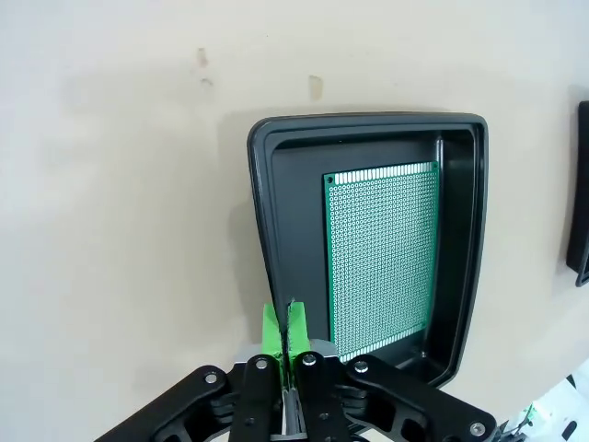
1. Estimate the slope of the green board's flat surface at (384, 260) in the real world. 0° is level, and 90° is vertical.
5 deg
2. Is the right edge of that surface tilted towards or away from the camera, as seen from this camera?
away
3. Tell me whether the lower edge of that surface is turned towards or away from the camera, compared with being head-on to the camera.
away
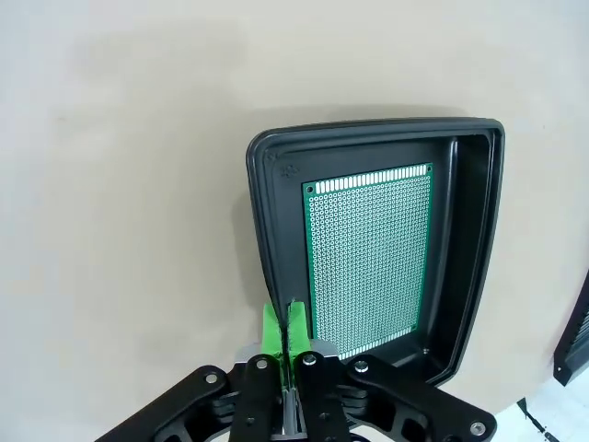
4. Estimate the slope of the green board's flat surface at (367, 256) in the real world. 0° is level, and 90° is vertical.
3 deg
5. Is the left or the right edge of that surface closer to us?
left
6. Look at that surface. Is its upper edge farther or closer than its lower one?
closer
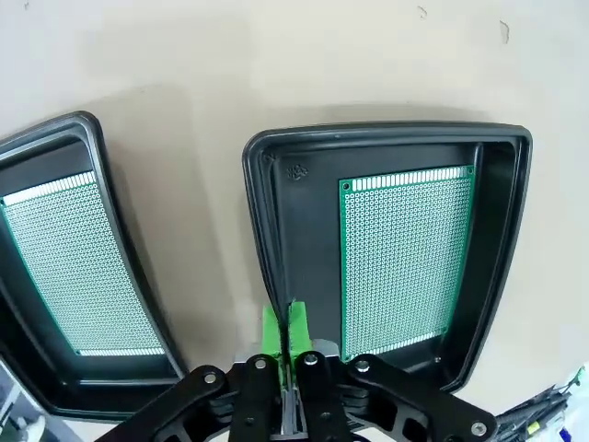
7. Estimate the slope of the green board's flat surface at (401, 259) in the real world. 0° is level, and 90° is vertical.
2 deg
